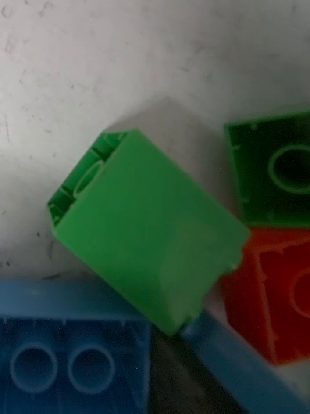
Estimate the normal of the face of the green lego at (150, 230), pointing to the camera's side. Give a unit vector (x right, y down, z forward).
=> [0.38, 0.20, -0.91]
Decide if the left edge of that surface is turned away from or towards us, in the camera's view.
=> Towards us.
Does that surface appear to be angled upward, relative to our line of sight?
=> No.
